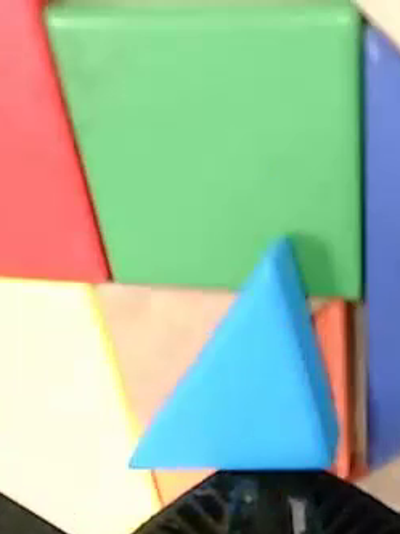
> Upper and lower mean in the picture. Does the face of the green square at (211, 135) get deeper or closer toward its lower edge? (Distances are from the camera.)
Deeper.
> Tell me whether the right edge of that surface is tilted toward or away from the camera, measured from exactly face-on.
Toward the camera.
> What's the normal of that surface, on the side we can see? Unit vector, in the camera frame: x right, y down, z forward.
[-0.30, 0.50, -0.81]
